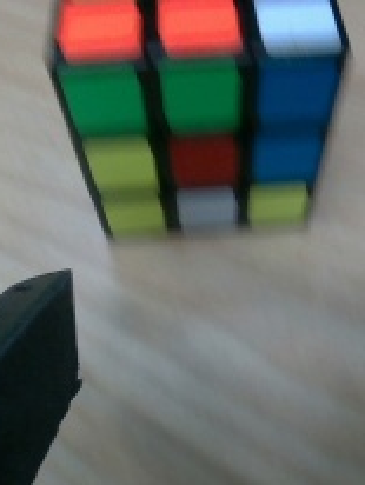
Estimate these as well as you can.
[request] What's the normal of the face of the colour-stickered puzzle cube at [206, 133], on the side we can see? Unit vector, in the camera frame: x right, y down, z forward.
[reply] (0.05, 0.82, -0.57)
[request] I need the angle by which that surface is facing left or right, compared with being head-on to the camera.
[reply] Right by 6 degrees.
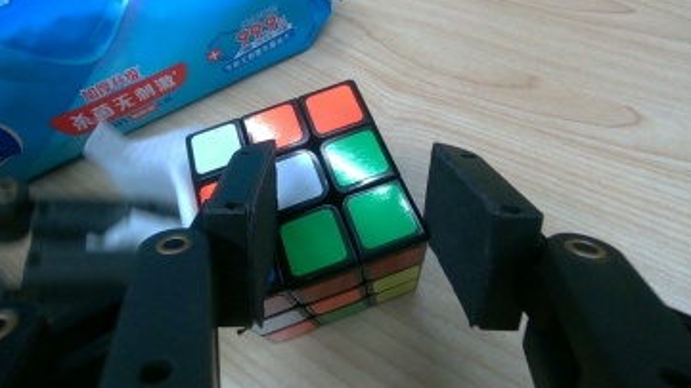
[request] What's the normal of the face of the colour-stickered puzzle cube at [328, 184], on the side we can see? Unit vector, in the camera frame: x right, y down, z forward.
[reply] (-0.05, -0.35, -0.94)
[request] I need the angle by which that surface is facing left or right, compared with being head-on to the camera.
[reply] Left by 5 degrees.
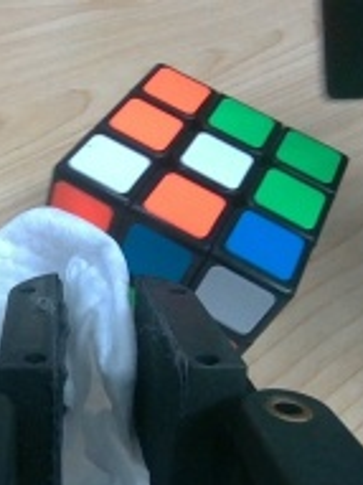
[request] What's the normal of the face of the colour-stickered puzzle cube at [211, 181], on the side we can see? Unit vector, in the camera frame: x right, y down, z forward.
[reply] (0.32, -0.58, -0.75)
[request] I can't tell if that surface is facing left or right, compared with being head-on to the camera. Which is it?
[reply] Right.
